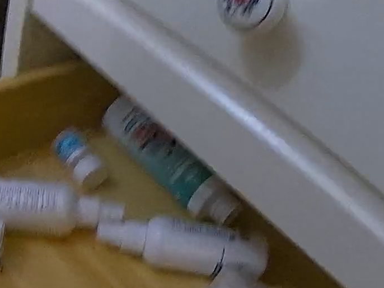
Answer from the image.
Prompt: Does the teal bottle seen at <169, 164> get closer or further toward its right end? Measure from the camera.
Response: closer

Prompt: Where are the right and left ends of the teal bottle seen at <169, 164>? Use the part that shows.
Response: <231, 220> and <108, 108>

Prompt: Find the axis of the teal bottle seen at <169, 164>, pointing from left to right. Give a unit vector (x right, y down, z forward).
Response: x=0.70, y=0.60, z=-0.39

